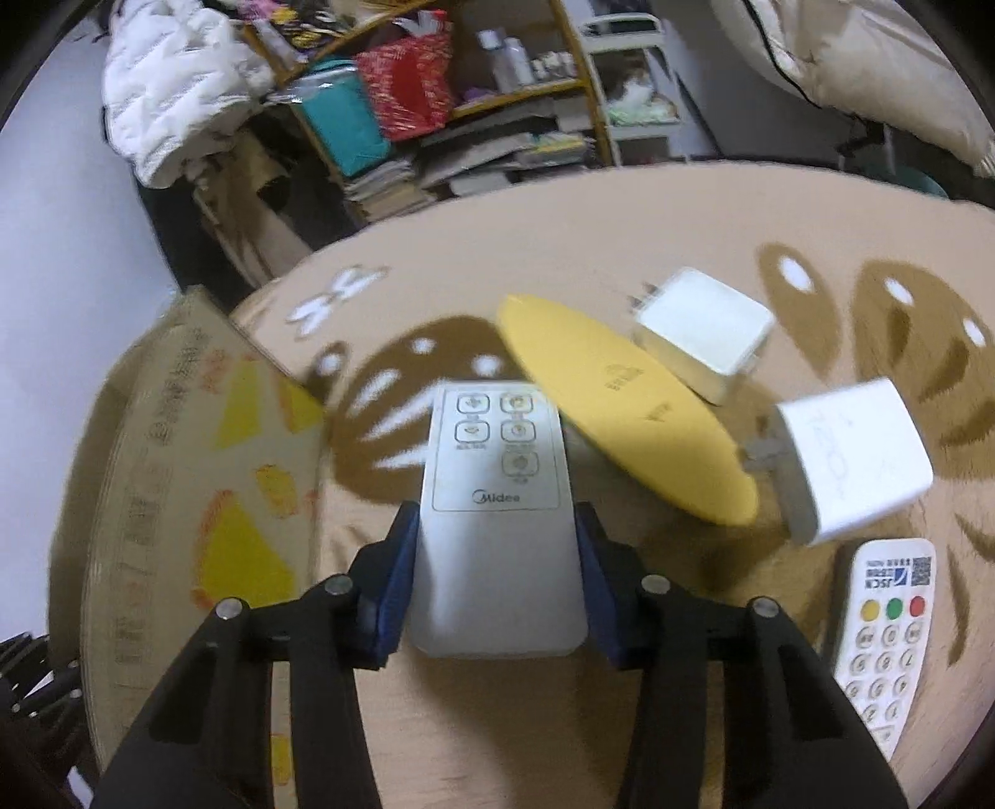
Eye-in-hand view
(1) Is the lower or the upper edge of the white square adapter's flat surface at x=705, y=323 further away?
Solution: the upper edge
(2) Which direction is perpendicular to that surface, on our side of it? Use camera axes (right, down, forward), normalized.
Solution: (-0.36, -0.51, -0.78)
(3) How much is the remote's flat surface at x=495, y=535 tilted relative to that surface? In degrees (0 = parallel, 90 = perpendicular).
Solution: 26°
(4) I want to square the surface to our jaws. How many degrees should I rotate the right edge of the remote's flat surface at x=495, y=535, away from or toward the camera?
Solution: turn it toward the camera by 3°
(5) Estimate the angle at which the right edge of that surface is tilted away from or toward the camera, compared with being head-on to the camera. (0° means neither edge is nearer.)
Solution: away from the camera by 3°
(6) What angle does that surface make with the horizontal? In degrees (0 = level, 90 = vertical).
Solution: 24°
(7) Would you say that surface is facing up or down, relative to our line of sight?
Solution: up
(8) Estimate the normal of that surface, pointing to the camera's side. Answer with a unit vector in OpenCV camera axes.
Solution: (0.06, -0.67, -0.74)
